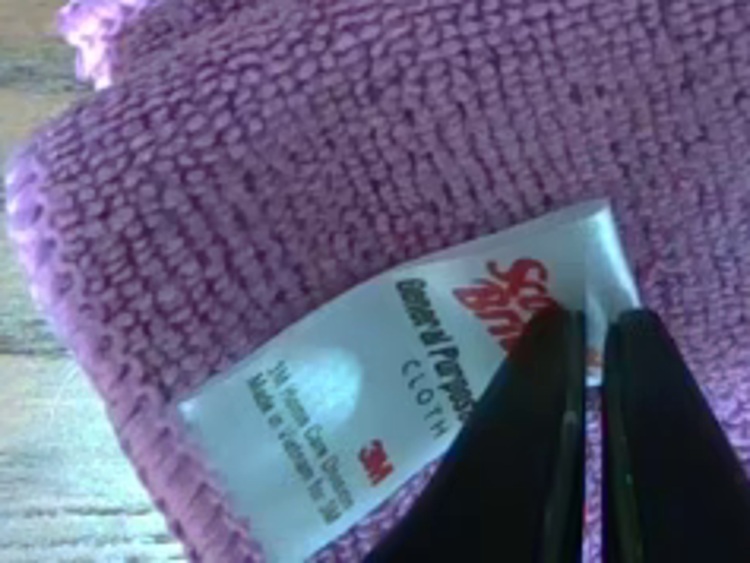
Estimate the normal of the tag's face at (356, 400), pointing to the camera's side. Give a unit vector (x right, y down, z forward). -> (-0.07, 0.40, -0.91)
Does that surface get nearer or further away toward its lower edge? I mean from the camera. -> further away
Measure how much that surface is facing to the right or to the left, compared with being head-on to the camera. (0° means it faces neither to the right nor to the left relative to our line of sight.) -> 5 degrees left
